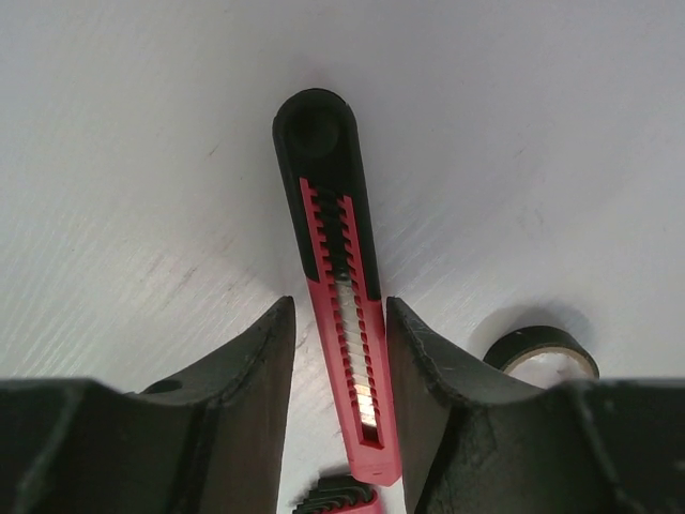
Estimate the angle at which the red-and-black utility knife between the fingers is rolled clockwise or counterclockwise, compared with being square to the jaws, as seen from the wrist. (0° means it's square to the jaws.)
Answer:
CCW by 9 degrees.
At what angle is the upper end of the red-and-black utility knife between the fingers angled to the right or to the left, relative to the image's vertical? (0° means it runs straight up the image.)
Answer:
Left by 10 degrees.
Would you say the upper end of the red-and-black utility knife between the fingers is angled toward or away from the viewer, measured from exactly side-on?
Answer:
Toward.
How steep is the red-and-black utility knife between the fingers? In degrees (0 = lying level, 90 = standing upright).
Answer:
2 degrees.
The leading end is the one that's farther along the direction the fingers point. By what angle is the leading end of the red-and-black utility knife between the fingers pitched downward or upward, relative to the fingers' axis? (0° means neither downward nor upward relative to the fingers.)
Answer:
Up by 63 degrees.
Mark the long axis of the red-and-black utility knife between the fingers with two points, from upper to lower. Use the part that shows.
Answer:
(310,89) and (378,487)
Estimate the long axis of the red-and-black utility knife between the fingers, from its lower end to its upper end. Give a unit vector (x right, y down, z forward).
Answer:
(-0.15, -0.91, -0.39)
